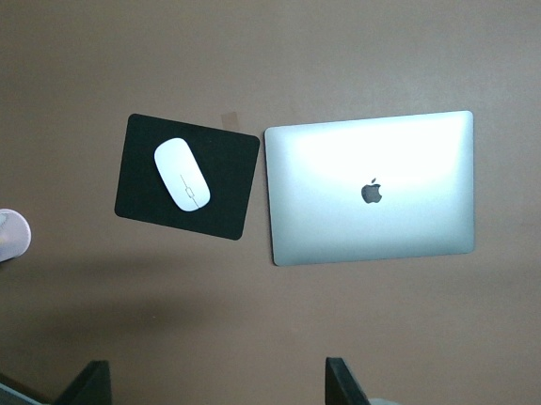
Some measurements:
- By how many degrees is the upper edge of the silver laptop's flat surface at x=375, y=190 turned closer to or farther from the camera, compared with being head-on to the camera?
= 1° closer
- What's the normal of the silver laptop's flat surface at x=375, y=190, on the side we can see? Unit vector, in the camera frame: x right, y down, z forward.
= x=0.02, y=0.05, z=-1.00
